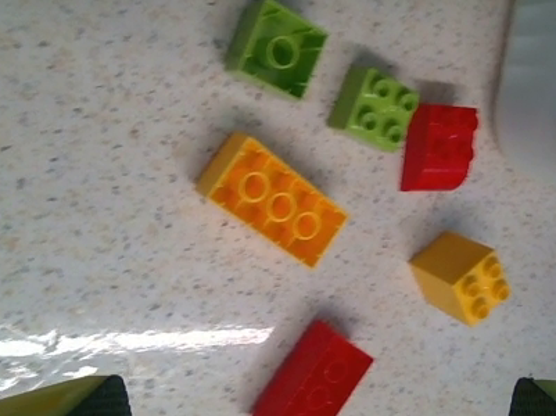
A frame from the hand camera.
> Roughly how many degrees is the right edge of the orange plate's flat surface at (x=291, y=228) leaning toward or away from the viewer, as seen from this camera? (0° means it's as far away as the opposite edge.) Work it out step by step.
Normal (right, down, forward): (0.42, 0.14, -0.90)
Result: away from the viewer by 27 degrees
